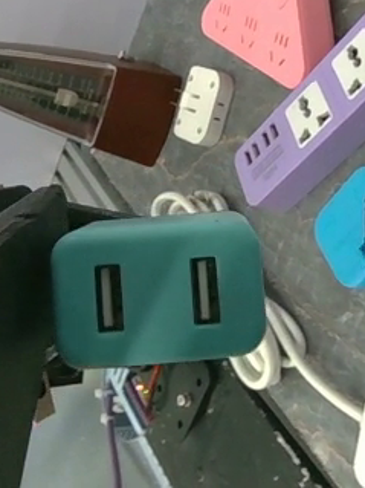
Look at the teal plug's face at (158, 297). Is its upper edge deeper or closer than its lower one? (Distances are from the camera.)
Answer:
closer
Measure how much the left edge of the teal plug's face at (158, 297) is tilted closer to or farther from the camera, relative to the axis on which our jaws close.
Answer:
closer to the camera by 2°
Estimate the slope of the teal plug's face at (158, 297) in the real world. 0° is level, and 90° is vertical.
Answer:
57°
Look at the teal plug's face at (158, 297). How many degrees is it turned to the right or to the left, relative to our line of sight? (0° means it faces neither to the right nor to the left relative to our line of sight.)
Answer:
to the left by 4°
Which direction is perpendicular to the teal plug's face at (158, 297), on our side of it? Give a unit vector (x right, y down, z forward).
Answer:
(-0.03, 0.17, -0.99)
